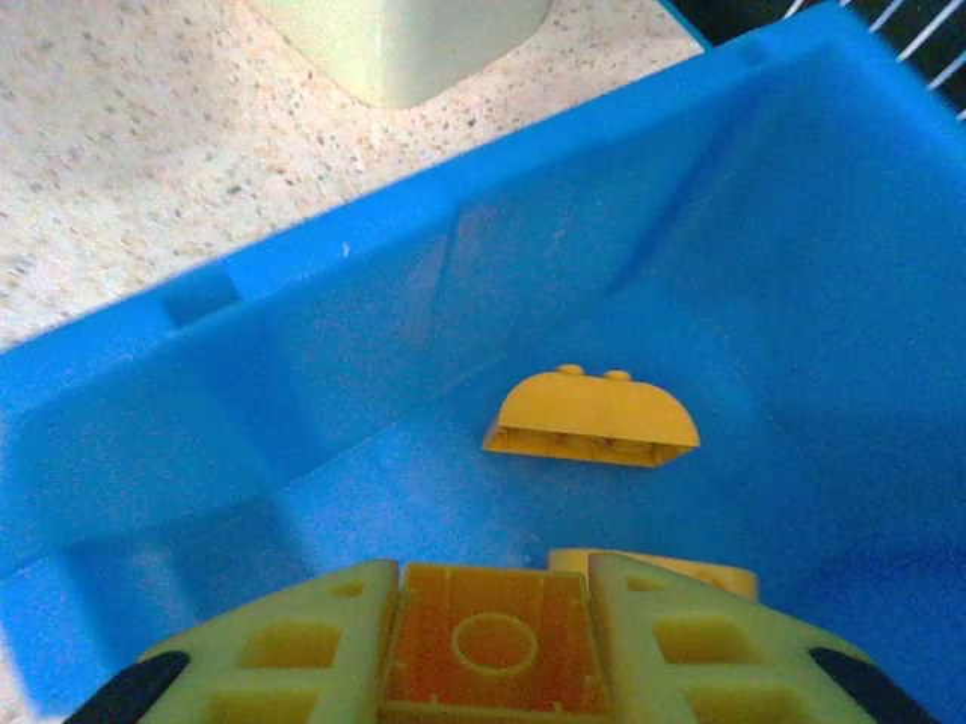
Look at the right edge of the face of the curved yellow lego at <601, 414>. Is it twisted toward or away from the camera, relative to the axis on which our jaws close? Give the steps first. Normal (right, down, forward): x=0.15, y=-0.36, z=-0.92
Line between the fingertips: x=1.00, y=-0.01, z=-0.01
Result: Away
